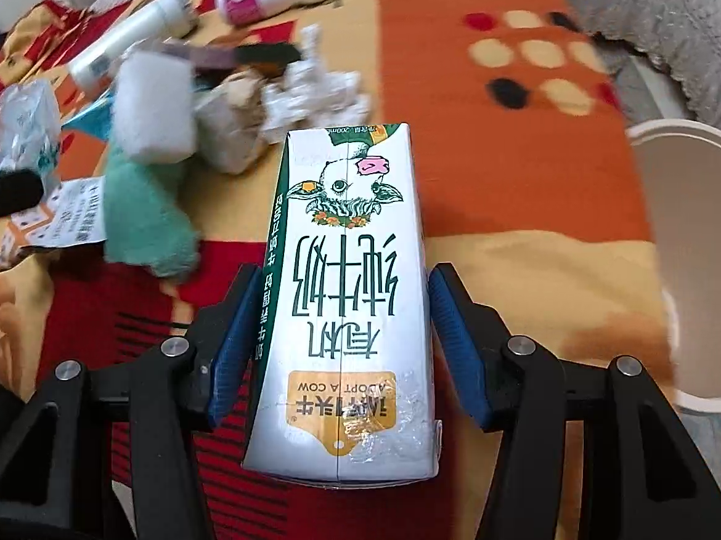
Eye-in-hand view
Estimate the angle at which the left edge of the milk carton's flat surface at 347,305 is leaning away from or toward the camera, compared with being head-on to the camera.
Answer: Away by 8 degrees
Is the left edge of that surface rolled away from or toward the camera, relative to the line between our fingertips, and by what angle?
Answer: Away by 9 degrees
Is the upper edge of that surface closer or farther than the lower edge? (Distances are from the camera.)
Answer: Farther
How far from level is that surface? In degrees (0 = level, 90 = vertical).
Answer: 6 degrees
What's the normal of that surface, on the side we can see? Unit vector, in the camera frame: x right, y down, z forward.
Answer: [-0.10, -0.43, -0.90]
